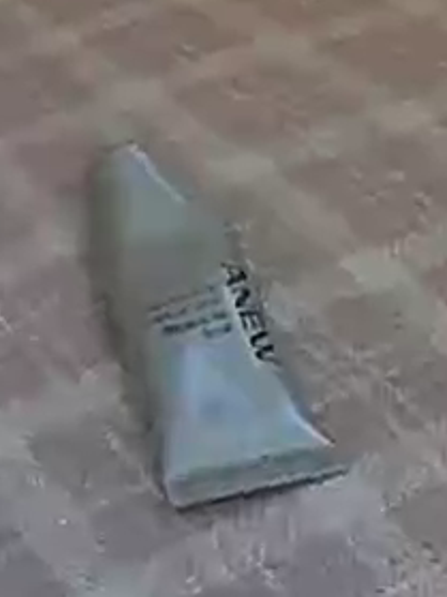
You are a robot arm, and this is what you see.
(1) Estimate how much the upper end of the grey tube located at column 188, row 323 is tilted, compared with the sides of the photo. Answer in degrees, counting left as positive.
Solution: 21
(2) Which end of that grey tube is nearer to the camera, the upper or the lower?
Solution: lower
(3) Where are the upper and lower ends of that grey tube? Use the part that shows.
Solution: column 118, row 147 and column 256, row 502
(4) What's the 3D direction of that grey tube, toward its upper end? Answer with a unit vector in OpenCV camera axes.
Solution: [-0.23, -0.58, 0.78]
